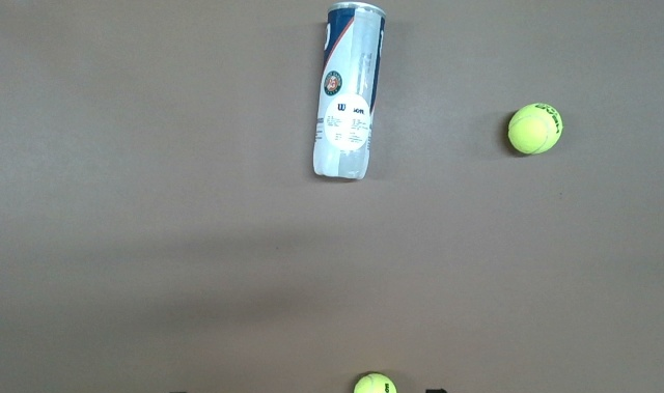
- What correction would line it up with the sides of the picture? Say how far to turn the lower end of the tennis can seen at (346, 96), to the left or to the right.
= turn it 7° right
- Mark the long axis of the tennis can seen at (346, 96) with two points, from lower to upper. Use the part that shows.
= (336, 178) and (358, 2)
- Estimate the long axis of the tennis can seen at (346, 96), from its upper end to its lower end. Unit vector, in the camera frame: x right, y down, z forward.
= x=-0.12, y=0.98, z=0.14
